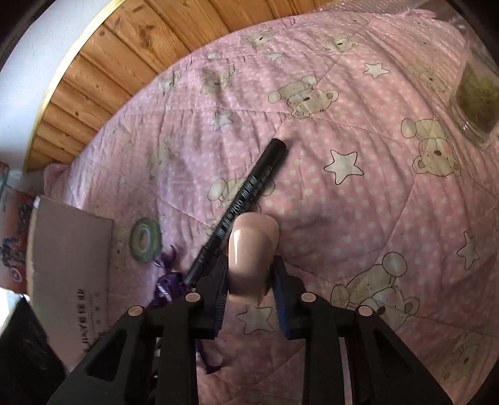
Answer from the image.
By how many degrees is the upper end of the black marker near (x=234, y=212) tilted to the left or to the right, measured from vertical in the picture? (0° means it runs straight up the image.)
33 degrees right
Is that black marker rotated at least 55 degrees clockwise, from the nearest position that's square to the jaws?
no
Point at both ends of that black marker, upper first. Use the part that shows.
(x=282, y=141) and (x=187, y=284)
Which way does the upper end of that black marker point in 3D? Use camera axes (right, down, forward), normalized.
x=0.55, y=-0.83, z=0.05
